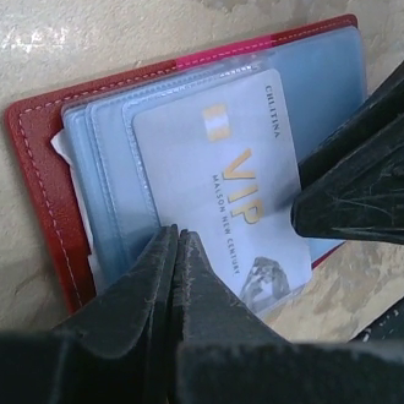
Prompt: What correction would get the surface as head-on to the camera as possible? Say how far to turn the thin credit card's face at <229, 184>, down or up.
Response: turn it up by 13 degrees

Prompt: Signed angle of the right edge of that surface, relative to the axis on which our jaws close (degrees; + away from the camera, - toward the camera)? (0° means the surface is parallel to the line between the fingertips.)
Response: 28

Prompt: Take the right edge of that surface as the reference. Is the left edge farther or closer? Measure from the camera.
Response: closer

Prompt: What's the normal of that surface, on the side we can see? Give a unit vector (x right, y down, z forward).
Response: x=0.48, y=0.22, z=-0.85

